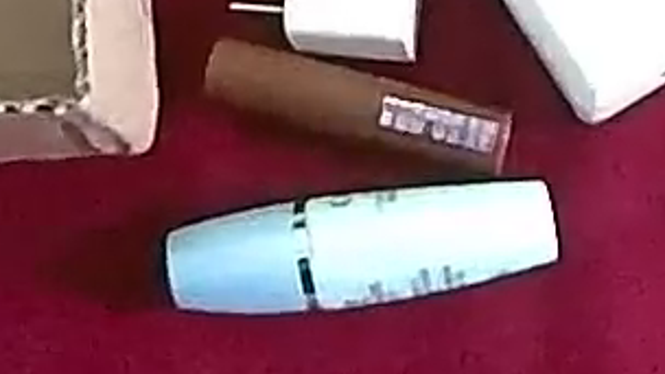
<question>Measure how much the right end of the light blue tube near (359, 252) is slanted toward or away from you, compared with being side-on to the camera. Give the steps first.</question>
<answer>Ends: right (556, 221); left (161, 276)
Axis, left to right (right, down, forward): [0.98, -0.15, -0.11]
Result: Toward me by 6°</answer>
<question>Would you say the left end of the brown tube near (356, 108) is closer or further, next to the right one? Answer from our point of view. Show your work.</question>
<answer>Ends: left (207, 63); right (507, 148)
Axis, right to left (right, down, forward): [-0.94, -0.28, 0.19]
Result: Further</answer>
